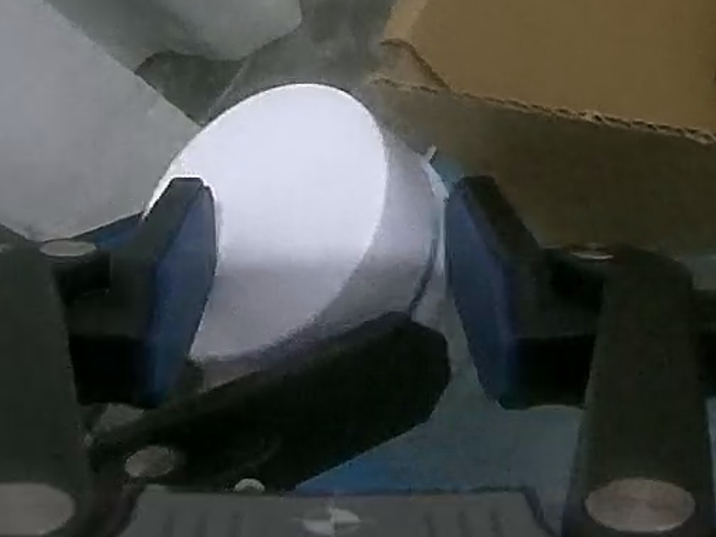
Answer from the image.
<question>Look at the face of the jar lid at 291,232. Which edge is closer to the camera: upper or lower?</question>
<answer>lower</answer>
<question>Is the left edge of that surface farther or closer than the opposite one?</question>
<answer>farther</answer>
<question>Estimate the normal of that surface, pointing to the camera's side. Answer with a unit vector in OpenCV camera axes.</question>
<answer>x=-0.44, y=-0.47, z=-0.77</answer>
